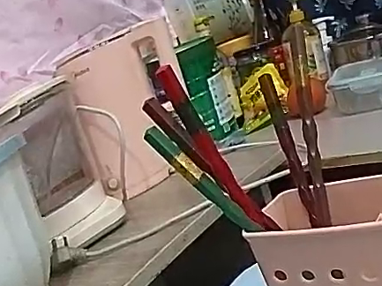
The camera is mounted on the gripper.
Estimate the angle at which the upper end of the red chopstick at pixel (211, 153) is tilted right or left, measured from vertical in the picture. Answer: left by 33 degrees
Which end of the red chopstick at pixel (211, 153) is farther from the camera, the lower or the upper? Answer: lower
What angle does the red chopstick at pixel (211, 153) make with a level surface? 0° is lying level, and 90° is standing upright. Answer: 75 degrees
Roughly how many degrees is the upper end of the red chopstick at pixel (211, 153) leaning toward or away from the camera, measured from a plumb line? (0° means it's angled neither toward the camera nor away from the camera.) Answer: toward by 9 degrees
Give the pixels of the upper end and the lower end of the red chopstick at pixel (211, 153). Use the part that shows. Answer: (158, 67) and (268, 238)
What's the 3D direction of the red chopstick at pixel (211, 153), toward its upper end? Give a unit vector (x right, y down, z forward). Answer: [-0.55, -0.78, -0.29]
